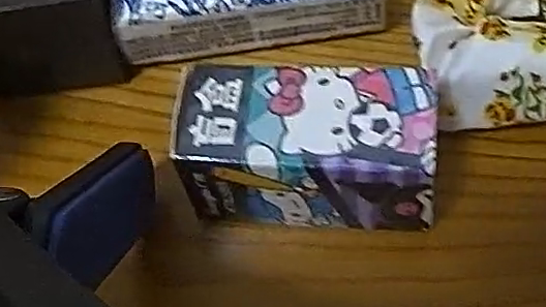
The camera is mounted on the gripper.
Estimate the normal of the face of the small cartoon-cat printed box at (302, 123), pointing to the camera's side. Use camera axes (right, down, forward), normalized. x=-0.12, y=-0.50, z=-0.86
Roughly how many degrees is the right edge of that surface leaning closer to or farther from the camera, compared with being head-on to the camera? 6° closer
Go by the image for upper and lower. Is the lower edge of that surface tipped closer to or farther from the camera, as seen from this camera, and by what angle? 33° closer
